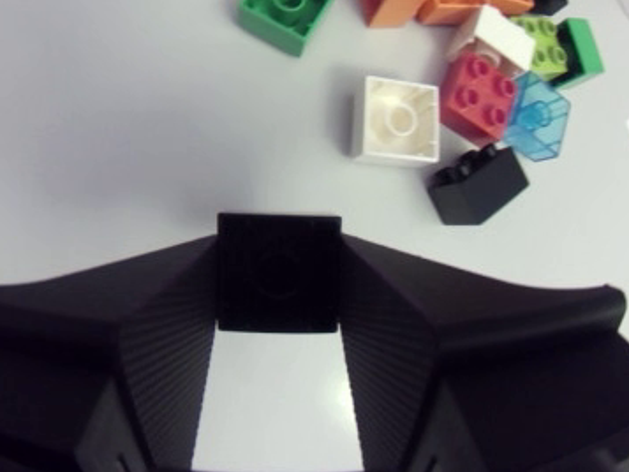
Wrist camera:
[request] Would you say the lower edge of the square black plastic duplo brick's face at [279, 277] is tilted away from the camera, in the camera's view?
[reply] yes
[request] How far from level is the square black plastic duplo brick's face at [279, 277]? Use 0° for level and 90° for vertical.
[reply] 13 degrees
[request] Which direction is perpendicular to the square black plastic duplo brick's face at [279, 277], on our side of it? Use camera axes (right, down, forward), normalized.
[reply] (0.07, 0.25, -0.97)
